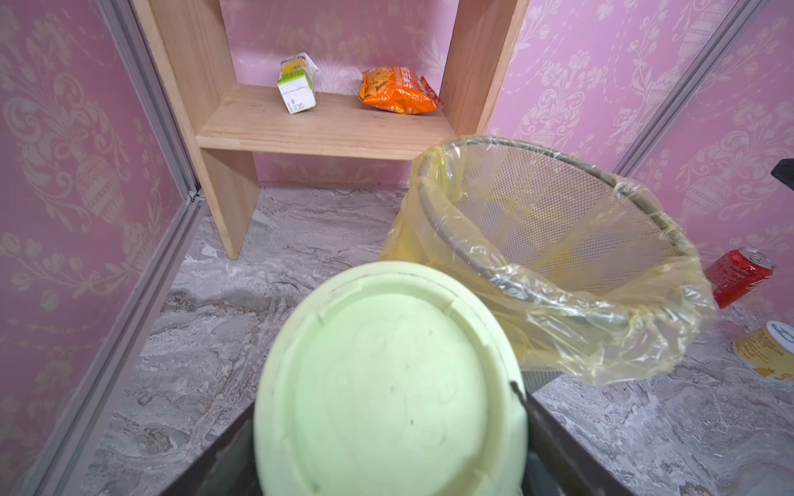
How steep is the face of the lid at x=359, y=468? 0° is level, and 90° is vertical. 16 degrees
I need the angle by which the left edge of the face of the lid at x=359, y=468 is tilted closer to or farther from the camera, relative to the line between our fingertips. 0 degrees
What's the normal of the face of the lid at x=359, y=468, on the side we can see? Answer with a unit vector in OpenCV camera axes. x=0.01, y=-0.54, z=-0.84
